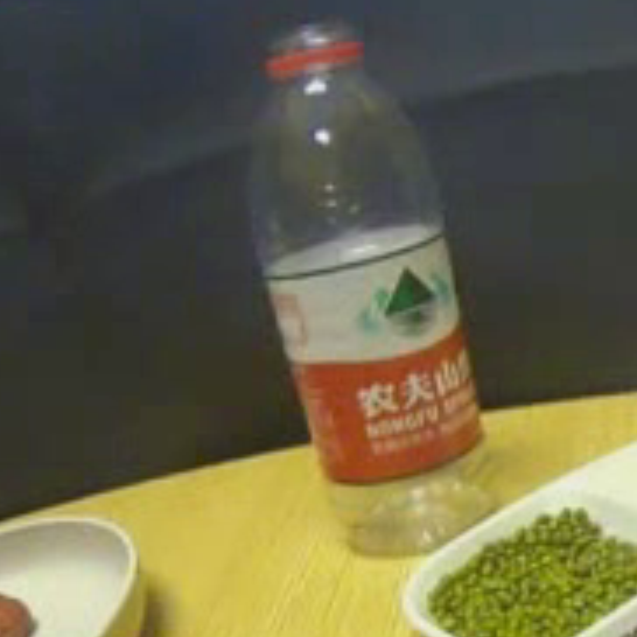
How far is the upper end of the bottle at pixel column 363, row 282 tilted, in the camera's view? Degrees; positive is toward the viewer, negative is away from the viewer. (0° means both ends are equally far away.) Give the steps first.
Ends: upper column 316, row 23; lower column 425, row 550
Axis, lower to upper (right, down, forward): (-0.23, -0.97, -0.09)
Result: 4
